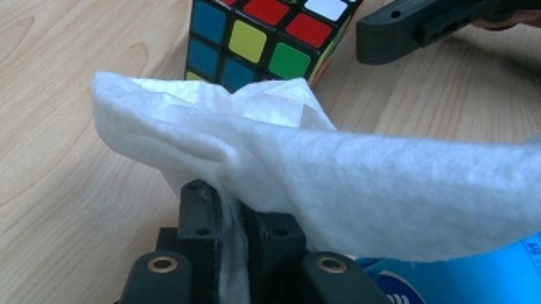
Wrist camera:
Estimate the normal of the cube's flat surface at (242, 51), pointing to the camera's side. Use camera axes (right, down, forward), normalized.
[-0.38, 0.64, -0.67]
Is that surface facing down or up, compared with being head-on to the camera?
down
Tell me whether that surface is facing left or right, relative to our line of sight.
left
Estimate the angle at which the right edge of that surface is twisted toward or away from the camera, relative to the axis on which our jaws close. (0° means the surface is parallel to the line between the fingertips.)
30° toward the camera
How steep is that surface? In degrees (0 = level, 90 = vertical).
87°
